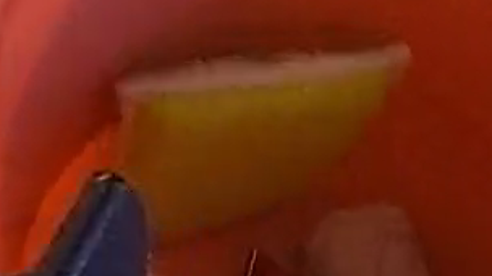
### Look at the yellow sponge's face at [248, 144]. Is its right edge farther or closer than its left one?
farther

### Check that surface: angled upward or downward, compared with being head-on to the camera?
down

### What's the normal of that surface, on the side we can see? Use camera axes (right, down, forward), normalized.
x=0.36, y=0.82, z=-0.44

